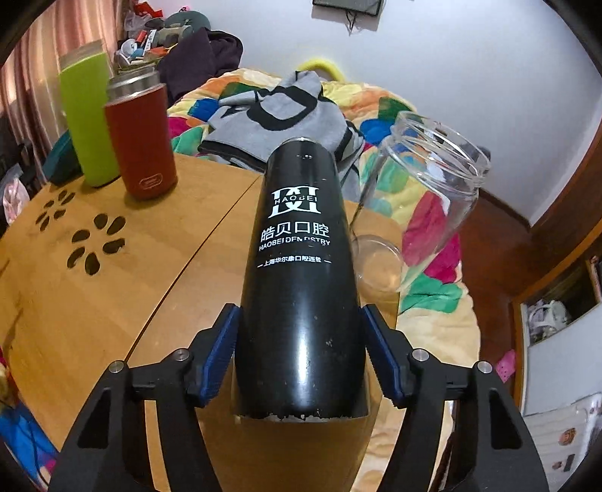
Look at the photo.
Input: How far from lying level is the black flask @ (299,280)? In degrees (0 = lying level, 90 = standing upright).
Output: 4°
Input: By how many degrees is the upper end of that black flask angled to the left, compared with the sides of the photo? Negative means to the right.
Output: -3
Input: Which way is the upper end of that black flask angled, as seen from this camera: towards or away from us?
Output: away
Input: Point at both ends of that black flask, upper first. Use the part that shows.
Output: (305,139) and (291,421)
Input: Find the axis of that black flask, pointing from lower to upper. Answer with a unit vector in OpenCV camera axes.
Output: x=0.04, y=-0.80, z=0.60
